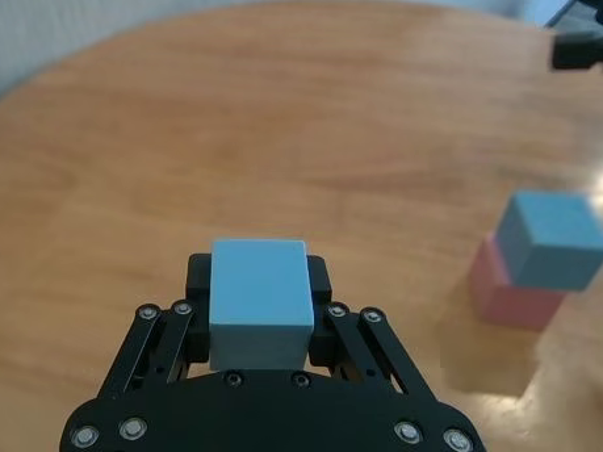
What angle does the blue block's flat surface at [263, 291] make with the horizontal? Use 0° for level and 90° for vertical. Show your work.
Normal (right, down, forward): x=0.07, y=-0.77, z=-0.64
Up: x=0.07, y=-0.68, z=-0.73
Result: 7°

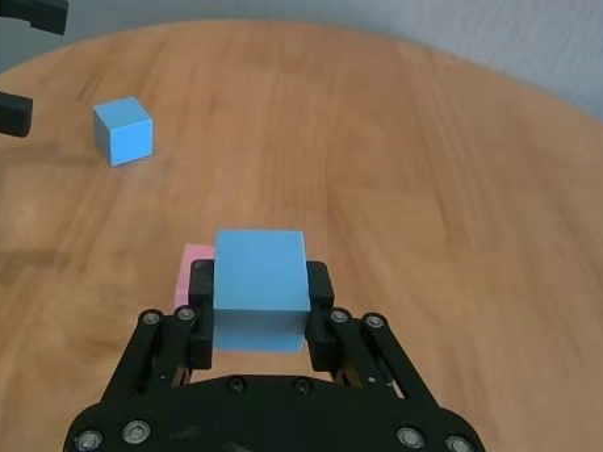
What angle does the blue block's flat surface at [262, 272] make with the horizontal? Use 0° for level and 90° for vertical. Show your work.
Normal (right, down, forward): x=0.11, y=-0.61, z=-0.78
Up: x=0.19, y=-0.67, z=-0.71
Result: 7°

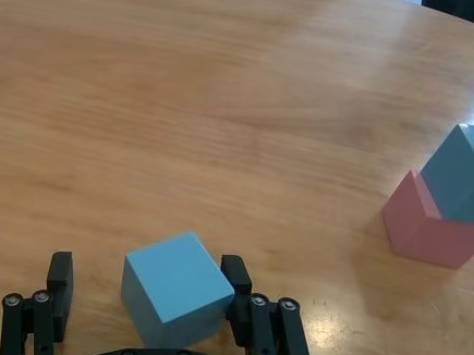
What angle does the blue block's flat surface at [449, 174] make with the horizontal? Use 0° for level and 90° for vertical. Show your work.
Normal (right, down, forward): x=-0.97, y=-0.15, z=-0.20
Up: x=0.24, y=-0.71, z=-0.67
Result: 89°

